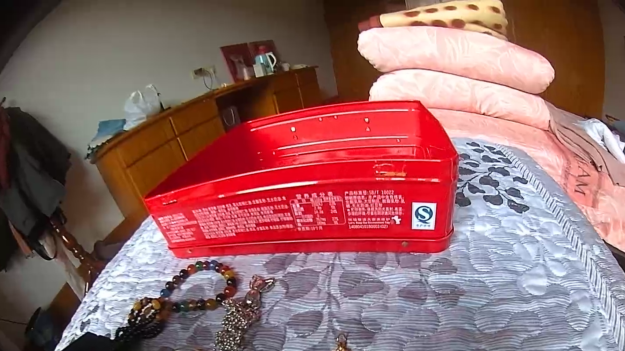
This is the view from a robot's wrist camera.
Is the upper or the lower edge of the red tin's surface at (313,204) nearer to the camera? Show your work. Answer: Normal (right, down, forward): x=-0.23, y=0.42, z=-0.88
Result: the upper edge
